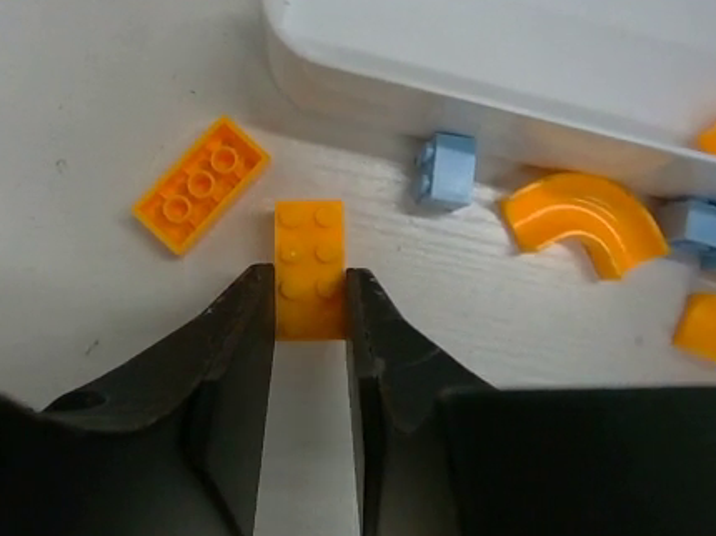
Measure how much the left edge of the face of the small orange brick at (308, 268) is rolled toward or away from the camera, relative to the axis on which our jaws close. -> toward the camera by 4°
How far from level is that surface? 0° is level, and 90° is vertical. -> 5°
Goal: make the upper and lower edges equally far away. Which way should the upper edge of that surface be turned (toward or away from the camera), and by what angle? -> turn it toward the camera by 6°
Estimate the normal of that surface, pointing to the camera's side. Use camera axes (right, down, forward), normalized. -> [0.09, -0.11, -0.99]
